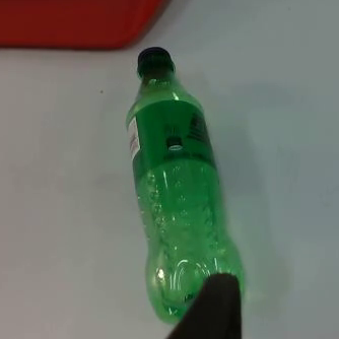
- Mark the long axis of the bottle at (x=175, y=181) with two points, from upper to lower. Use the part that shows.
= (x=153, y=47) and (x=197, y=317)
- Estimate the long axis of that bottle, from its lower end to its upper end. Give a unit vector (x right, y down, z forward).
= [-0.12, -0.72, 0.69]
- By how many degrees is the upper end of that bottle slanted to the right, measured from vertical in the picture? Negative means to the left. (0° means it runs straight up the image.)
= -9
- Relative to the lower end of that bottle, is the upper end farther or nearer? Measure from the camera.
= Farther.
